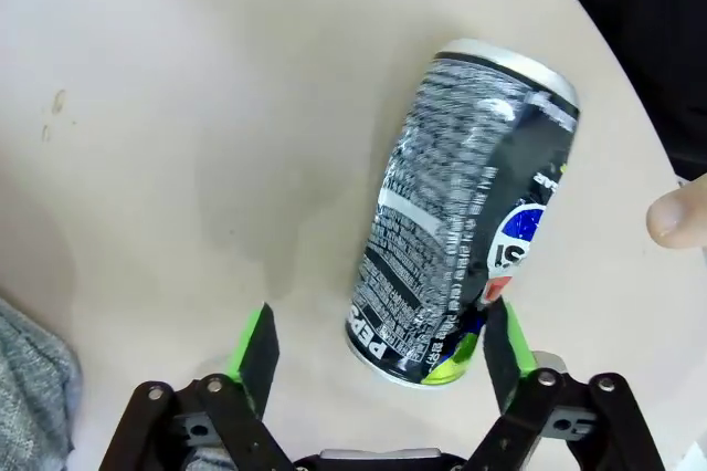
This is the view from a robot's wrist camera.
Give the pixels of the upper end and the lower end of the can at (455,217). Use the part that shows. (516,53) and (384,375)
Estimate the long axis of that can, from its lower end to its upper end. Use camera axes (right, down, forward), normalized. [0.31, -0.89, -0.34]
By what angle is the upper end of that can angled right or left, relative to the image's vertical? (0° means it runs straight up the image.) Right by 22°
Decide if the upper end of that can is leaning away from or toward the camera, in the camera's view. Toward
